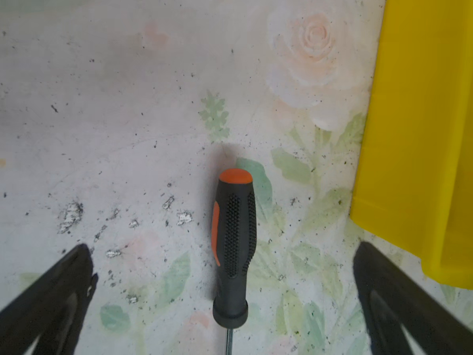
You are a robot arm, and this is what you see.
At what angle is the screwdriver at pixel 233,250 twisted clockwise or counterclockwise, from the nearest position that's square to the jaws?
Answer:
3° CW
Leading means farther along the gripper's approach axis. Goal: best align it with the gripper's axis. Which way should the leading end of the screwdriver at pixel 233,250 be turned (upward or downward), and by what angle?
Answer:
Turn it 69° down
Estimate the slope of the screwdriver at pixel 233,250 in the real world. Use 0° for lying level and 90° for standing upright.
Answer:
5°
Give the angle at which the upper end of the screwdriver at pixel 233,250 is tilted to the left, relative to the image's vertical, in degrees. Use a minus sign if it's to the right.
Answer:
-3
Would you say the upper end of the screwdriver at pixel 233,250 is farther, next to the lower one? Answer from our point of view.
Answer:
No
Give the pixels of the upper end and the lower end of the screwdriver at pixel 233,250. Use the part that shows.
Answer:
237,168 and 227,354
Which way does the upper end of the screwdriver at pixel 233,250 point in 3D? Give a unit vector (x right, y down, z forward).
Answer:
[0.06, -0.95, -0.32]
